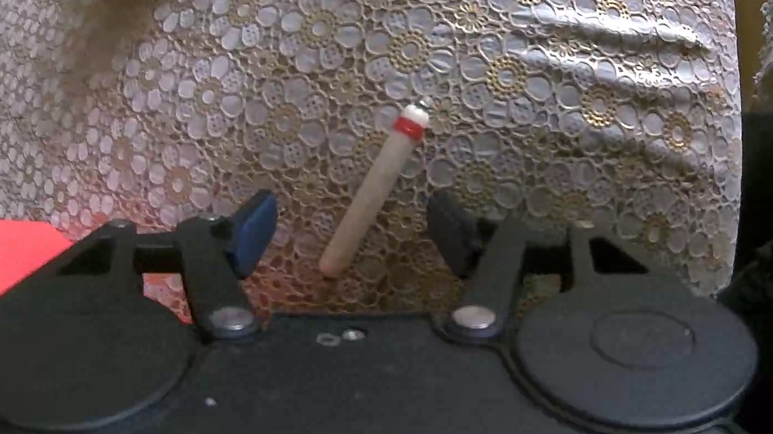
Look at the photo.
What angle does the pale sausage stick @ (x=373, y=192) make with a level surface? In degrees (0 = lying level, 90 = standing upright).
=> 5 degrees
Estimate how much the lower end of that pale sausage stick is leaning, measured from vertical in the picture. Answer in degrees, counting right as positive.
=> -29
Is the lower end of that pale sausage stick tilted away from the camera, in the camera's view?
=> yep
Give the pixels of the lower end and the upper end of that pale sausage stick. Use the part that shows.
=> (x=325, y=276) and (x=420, y=107)
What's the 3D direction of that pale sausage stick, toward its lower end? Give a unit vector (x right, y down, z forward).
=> [-0.48, 0.85, 0.20]
